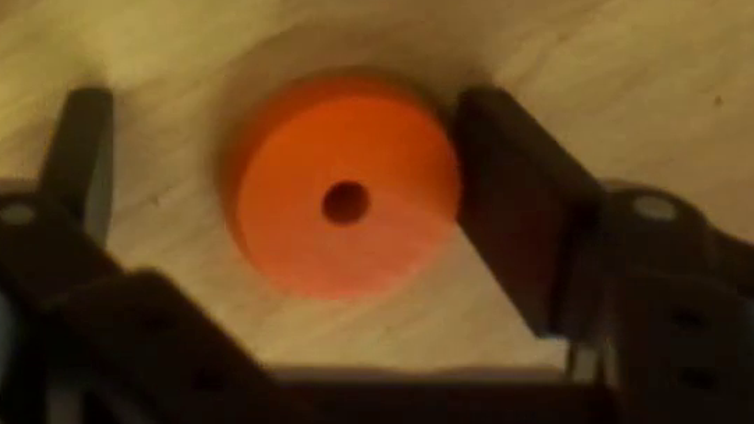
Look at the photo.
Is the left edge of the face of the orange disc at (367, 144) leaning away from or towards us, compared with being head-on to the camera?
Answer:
towards
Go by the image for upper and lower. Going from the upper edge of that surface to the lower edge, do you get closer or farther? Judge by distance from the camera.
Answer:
farther
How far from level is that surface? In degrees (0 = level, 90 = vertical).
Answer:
3°
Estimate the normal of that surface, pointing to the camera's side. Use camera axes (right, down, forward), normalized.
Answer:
x=0.27, y=0.41, z=-0.87
